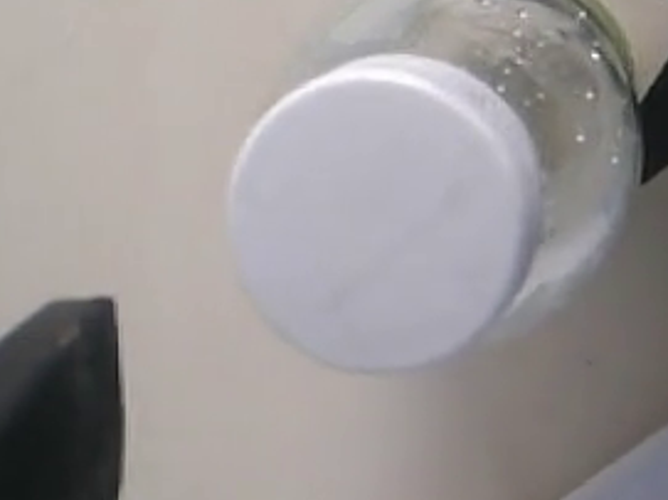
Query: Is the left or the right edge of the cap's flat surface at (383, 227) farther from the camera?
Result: left
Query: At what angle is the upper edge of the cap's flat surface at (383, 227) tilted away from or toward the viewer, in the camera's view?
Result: toward by 7°
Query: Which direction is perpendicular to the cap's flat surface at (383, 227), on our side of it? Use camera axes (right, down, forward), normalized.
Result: (-0.35, 0.13, -0.93)
